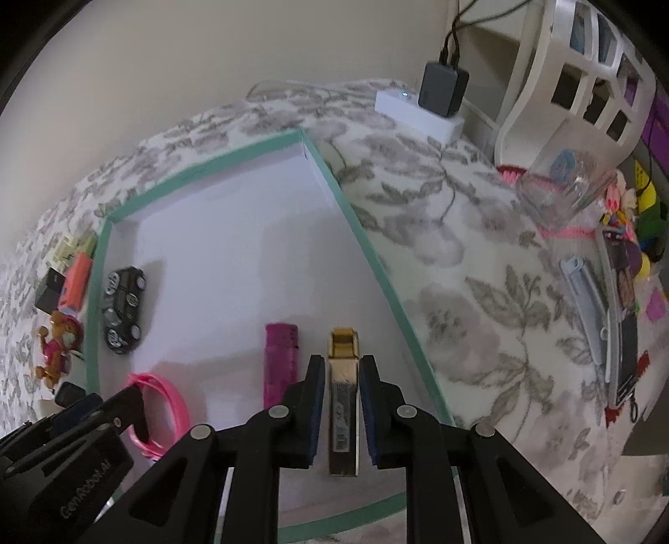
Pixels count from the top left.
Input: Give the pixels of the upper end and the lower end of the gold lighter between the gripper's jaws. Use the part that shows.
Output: x=343, y=328 and x=344, y=476
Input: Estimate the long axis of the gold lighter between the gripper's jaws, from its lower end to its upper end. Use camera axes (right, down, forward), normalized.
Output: [0.01, -0.85, 0.52]
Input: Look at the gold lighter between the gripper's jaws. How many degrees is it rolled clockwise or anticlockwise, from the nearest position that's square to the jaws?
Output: 0 degrees.
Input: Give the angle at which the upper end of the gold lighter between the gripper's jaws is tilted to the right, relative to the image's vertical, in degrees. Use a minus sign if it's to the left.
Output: 0
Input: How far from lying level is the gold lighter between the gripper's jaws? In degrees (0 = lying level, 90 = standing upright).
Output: 2 degrees.
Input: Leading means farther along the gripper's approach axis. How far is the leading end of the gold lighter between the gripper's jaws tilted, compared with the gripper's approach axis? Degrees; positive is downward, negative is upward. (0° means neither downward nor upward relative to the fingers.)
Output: -49
